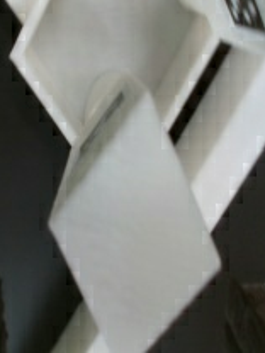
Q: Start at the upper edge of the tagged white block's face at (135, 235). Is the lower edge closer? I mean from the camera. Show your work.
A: Normal (right, down, forward): x=0.19, y=0.36, z=-0.91
Result: No
